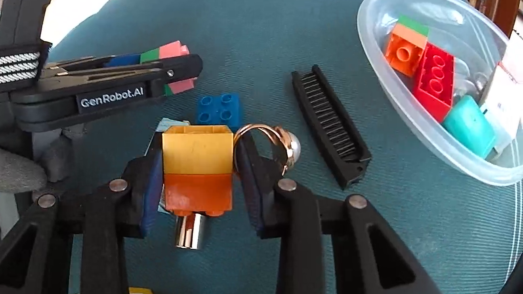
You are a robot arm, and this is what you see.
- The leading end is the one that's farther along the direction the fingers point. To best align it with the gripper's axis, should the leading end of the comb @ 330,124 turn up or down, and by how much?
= turn it 25° down
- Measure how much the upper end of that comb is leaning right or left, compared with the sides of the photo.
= 27° left
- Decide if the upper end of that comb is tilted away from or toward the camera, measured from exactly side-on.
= away from the camera
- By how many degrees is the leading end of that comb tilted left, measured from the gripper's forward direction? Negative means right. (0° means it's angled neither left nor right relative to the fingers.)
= 5
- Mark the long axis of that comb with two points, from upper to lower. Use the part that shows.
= 299,67 and 356,182
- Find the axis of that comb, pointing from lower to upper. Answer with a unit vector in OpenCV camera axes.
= [-0.23, -0.83, 0.51]
